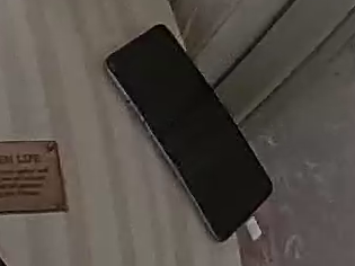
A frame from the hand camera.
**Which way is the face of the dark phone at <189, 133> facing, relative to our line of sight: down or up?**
up

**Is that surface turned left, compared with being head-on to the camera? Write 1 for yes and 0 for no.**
0

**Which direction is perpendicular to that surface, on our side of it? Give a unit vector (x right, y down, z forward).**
[0.49, -0.41, -0.77]

